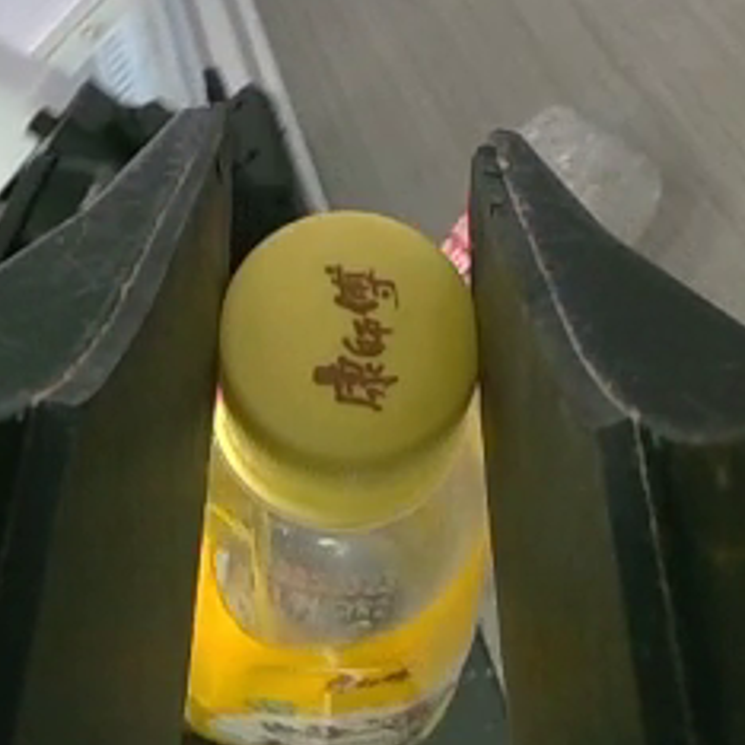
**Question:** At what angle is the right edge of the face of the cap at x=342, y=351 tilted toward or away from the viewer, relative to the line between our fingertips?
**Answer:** 1 degree away

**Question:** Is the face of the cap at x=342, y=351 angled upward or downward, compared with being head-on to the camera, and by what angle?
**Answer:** 20 degrees up

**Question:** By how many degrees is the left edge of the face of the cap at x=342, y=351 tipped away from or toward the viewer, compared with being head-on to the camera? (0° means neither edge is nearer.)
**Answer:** 0 degrees

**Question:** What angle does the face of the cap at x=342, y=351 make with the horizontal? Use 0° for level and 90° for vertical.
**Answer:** 42 degrees

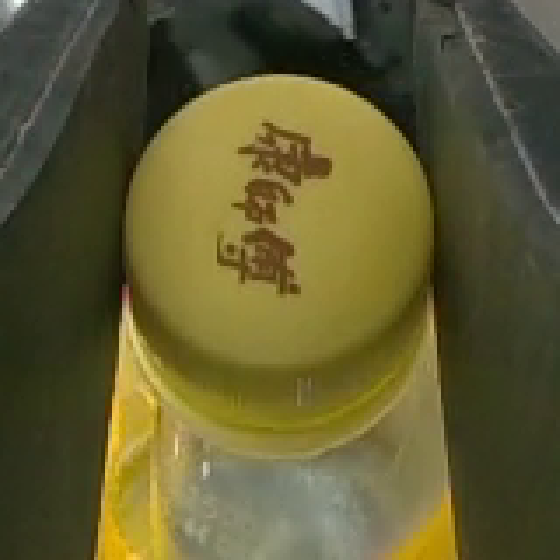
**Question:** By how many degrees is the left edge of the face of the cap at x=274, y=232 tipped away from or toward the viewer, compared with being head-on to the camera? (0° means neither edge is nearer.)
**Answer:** 2 degrees away

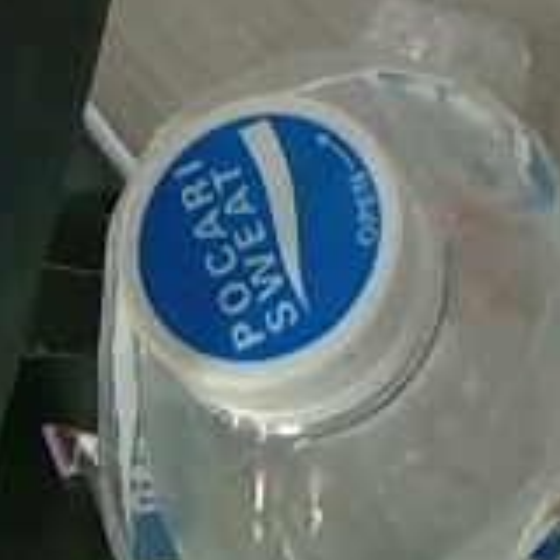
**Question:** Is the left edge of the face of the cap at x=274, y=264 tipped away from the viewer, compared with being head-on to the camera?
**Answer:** yes

